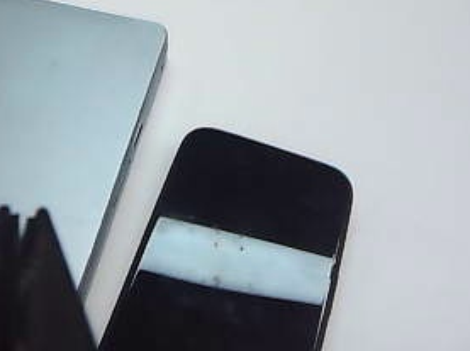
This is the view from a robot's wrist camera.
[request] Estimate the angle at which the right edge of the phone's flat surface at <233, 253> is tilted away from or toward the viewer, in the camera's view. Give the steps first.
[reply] Normal (right, down, forward): [0.05, -0.53, -0.85]
Result: Away by 3°
